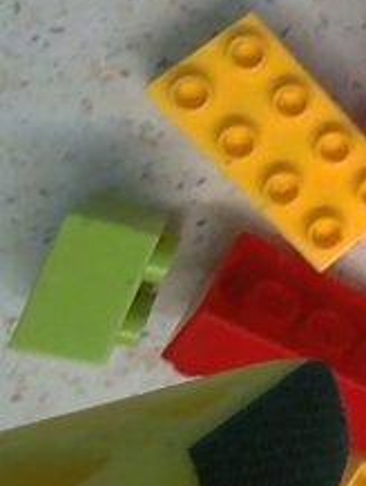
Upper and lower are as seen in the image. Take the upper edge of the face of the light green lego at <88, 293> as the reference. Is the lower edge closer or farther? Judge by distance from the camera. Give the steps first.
Normal (right, down, forward): (-0.07, 0.19, -0.98)
Result: Farther.

